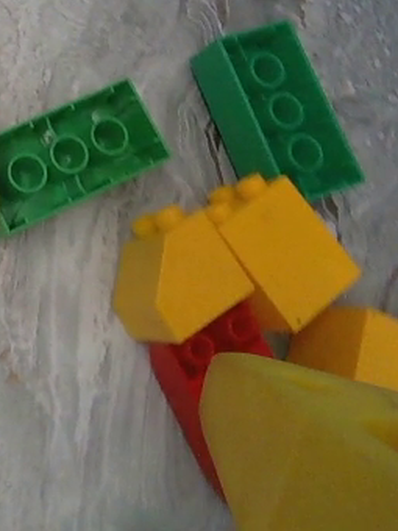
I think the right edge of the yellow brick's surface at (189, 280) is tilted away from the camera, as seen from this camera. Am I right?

Yep

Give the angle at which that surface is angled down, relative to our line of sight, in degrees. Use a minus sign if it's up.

-5

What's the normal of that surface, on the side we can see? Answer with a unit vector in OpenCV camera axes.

[0.51, -0.10, -0.85]

